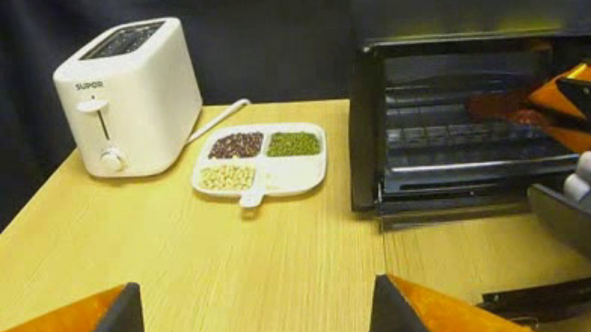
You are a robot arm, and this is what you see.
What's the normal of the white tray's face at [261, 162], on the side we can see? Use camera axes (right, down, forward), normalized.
(-0.07, -0.78, -0.62)
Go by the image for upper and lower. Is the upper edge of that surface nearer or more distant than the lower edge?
more distant
